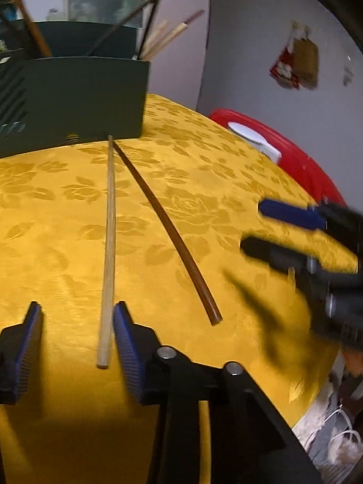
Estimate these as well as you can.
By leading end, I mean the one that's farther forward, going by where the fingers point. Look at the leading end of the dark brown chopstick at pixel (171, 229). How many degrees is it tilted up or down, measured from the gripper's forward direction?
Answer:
35° up.
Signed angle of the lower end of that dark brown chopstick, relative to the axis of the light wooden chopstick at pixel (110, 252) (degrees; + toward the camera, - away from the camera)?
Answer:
-8
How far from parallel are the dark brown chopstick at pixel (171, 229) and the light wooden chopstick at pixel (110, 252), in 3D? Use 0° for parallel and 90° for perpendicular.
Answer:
16°.
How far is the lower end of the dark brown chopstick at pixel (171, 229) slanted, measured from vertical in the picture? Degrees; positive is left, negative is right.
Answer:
-30
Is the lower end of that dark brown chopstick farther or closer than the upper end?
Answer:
Closer.
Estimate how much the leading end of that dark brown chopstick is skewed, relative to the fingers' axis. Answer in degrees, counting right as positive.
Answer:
-11
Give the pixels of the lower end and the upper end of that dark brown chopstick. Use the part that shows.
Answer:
(218, 323) and (112, 142)
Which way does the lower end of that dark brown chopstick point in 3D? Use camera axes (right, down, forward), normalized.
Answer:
x=0.43, y=0.73, z=-0.53
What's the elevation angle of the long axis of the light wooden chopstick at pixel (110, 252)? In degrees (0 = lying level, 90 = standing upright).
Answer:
0°.
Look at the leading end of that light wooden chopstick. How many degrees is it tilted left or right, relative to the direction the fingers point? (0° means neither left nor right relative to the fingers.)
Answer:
9° right.
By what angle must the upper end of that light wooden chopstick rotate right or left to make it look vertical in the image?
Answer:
Turn it 2° left.
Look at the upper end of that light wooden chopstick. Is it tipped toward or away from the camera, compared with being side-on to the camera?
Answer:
Away.
